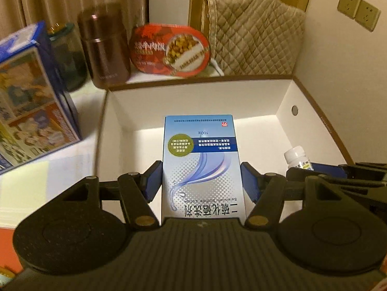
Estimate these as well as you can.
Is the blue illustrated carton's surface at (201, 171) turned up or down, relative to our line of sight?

Up

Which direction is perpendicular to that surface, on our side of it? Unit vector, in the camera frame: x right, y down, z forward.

[-0.01, -0.44, -0.90]

